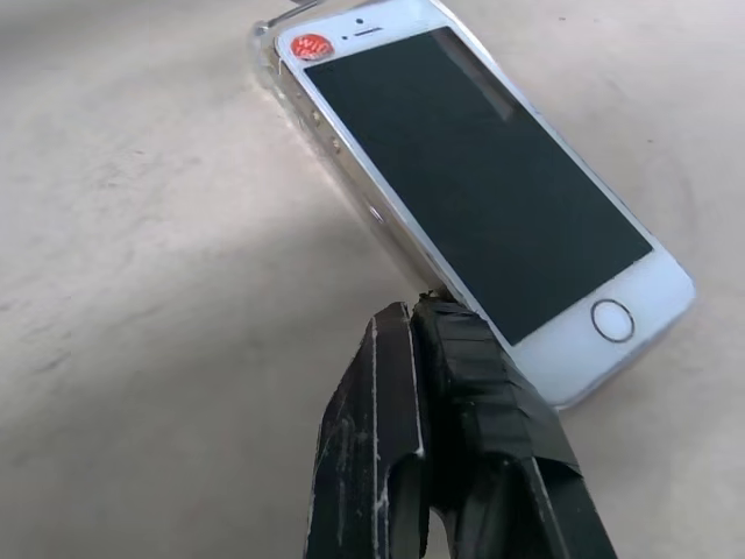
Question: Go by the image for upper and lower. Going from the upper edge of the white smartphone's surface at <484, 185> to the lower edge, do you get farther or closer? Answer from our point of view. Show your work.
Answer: Normal (right, down, forward): [0.13, -0.37, -0.92]
Result: closer

